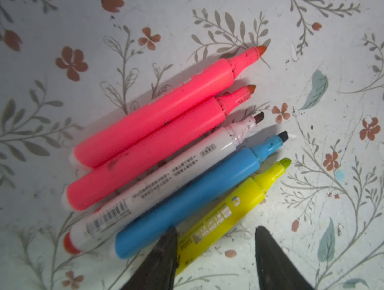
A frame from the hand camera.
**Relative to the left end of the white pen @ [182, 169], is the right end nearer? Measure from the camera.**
yes

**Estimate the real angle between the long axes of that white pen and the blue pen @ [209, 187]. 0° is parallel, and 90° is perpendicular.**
1 deg

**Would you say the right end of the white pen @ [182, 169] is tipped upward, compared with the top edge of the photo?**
yes

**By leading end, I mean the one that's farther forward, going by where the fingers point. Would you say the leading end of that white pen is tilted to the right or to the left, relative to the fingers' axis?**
to the right

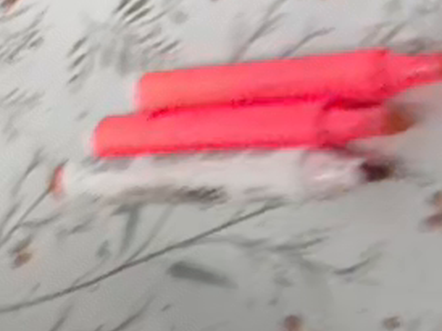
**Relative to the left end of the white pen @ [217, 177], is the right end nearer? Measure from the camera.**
yes

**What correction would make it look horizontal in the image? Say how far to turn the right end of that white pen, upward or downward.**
turn it 2 deg downward

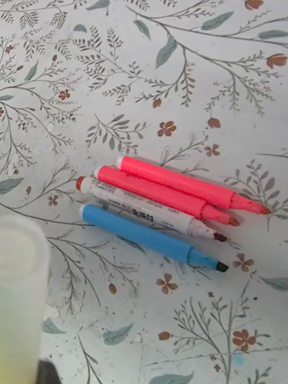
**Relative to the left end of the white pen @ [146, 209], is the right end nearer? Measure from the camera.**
yes

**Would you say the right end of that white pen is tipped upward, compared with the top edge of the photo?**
no

